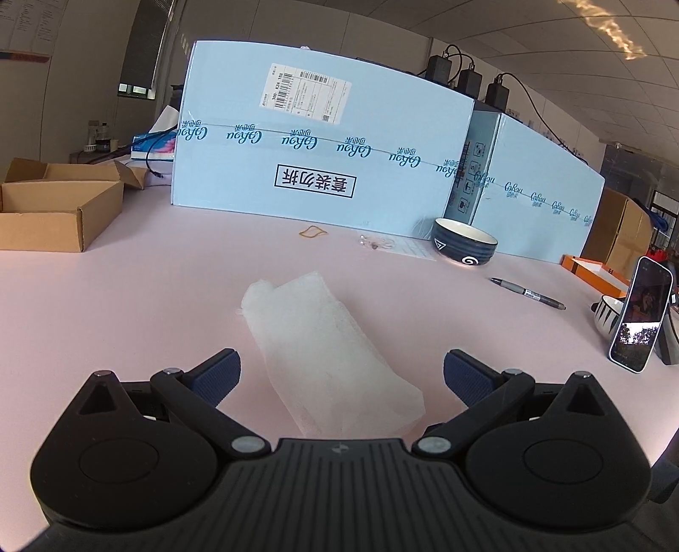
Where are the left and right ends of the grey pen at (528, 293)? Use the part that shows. (489, 278) and (565, 308)
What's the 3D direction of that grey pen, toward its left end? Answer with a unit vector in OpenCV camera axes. (-0.90, -0.33, 0.28)
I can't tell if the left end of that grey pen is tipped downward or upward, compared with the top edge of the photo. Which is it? upward
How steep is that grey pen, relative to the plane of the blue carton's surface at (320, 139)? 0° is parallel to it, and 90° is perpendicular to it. 32°
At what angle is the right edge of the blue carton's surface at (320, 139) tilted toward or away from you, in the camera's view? 5° away from me
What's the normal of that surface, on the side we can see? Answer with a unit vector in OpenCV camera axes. (0.15, 0.46, -0.88)
